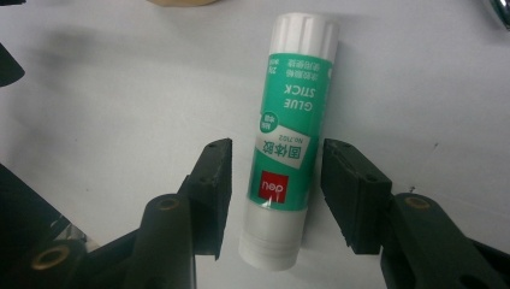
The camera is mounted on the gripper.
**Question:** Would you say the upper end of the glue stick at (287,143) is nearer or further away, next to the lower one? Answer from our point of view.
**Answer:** Nearer.

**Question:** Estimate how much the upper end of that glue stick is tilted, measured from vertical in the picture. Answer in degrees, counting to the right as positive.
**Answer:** 9

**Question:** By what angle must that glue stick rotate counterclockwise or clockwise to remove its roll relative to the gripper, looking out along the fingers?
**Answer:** Turn it 7° CCW.

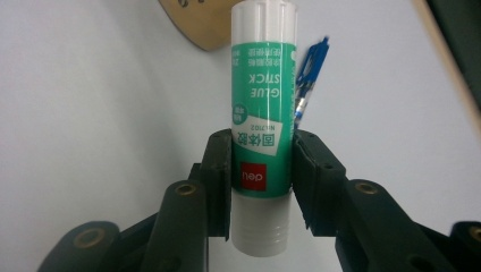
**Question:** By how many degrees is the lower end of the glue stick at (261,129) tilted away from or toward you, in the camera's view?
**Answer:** 13° away.

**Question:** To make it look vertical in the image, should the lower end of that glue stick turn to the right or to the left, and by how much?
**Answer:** Turn it 2° right.

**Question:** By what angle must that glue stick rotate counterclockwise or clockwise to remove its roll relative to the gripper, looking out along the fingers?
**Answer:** Turn it 1° CCW.

